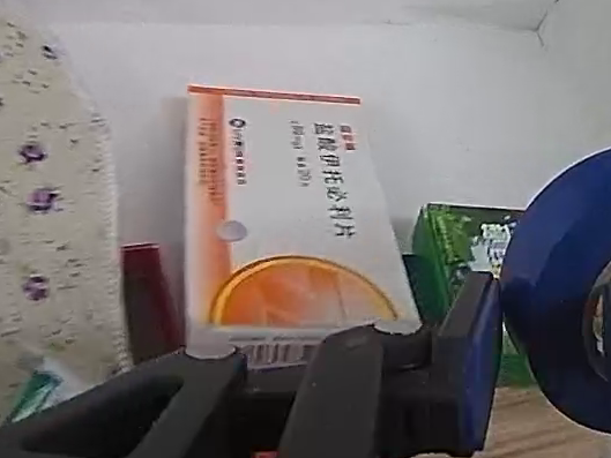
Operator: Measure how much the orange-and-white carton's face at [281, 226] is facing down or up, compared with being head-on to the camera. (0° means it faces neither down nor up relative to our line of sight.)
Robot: 47 degrees up
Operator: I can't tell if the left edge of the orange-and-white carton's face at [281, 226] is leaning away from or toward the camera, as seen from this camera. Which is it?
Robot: toward the camera
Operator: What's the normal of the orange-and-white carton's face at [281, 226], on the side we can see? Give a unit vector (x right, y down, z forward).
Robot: (0.11, -0.72, -0.68)
